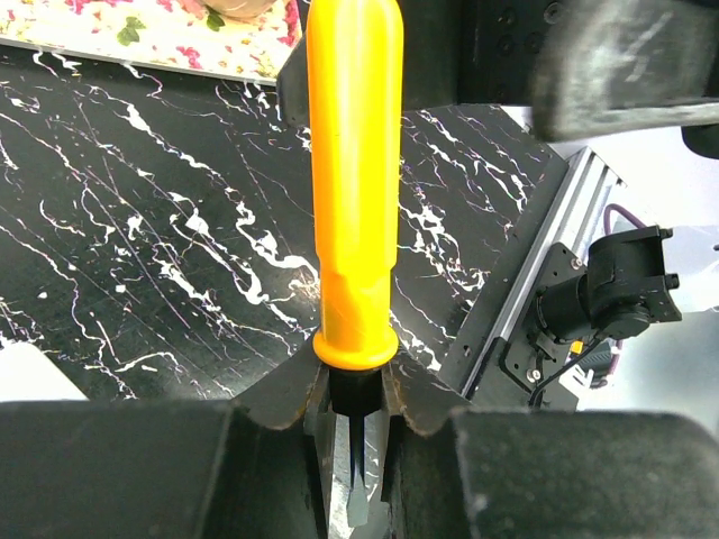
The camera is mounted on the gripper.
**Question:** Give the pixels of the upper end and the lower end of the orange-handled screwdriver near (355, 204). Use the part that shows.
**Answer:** (357, 0) and (354, 385)

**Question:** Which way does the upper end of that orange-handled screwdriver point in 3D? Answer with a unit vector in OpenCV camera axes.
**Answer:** [0.01, -0.91, -0.41]

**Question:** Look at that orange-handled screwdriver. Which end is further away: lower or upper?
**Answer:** Lower

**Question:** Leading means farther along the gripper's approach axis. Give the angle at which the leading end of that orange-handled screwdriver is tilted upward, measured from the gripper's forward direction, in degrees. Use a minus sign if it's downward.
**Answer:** 65

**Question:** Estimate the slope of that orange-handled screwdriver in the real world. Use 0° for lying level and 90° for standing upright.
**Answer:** 41 degrees

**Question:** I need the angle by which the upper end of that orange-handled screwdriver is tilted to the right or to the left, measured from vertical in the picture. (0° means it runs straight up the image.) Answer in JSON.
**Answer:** {"direction": "none", "degrees": 0}

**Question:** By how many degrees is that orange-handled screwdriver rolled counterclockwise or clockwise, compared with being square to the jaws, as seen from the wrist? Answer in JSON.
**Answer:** {"direction": "none", "degrees": 0}

